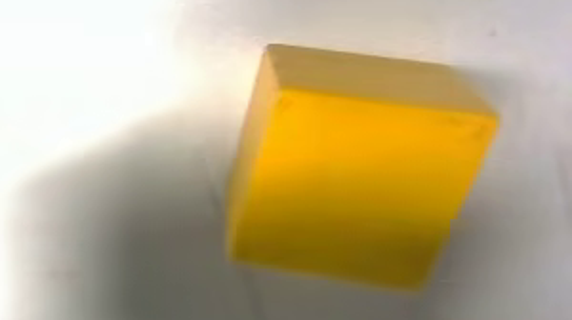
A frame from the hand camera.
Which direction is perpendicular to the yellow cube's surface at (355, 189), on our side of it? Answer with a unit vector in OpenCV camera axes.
x=0.09, y=0.35, z=-0.93
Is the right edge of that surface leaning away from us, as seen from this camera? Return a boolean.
True
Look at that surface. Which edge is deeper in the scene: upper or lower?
Lower.
